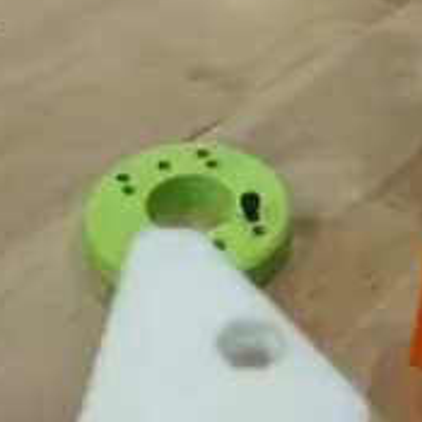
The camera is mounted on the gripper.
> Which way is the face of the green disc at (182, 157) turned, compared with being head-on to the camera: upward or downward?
upward
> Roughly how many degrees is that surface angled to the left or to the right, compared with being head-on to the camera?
4° to the left
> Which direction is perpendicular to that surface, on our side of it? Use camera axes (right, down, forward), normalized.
[-0.03, -0.72, -0.69]
